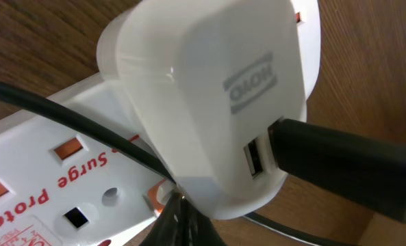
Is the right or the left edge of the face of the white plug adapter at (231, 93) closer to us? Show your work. Normal (right, down, forward): (0.55, 0.26, -0.79)
Result: Left.
